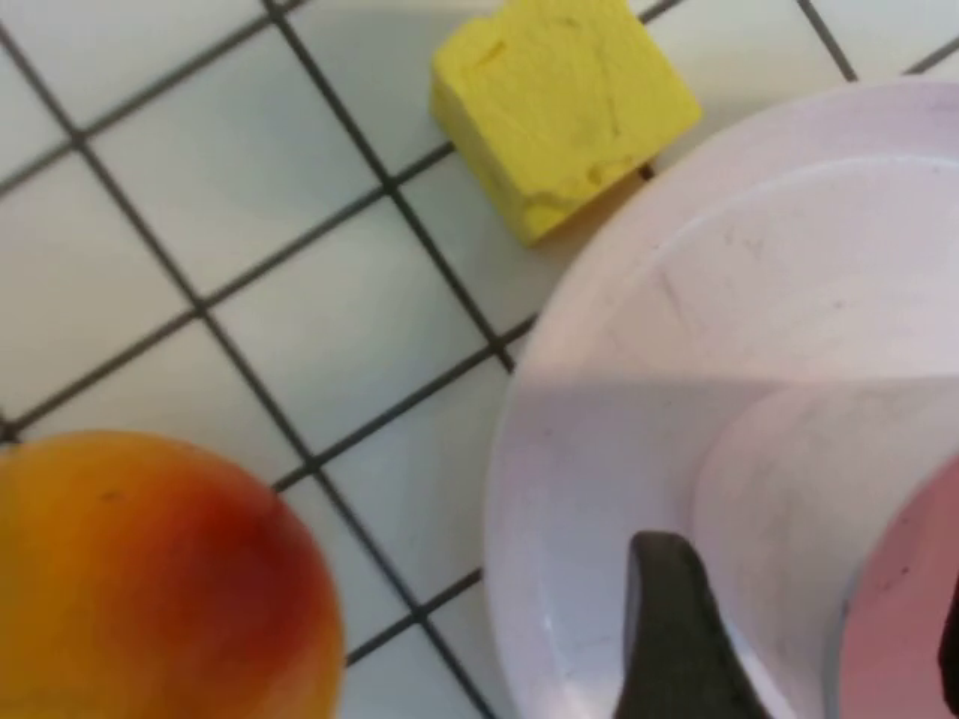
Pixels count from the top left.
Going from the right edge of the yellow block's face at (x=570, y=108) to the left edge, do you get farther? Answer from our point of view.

no

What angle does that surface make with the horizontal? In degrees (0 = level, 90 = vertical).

2°

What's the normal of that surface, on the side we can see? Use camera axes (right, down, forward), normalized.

(0.09, 0.06, -0.99)

